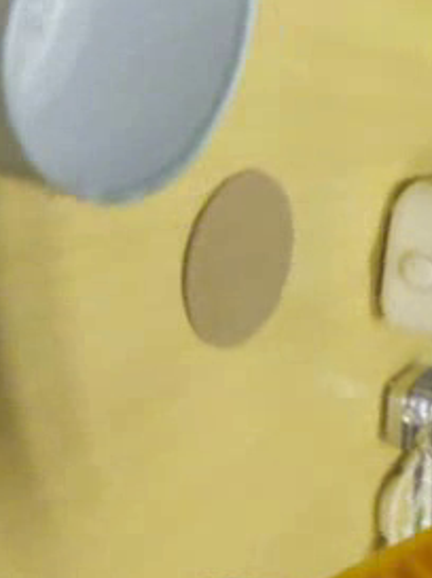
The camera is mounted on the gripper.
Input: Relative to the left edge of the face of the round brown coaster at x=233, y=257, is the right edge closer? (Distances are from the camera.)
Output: No
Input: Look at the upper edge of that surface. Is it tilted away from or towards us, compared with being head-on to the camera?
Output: Towards
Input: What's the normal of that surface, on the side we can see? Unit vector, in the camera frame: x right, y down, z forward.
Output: x=0.79, y=0.21, z=-0.58
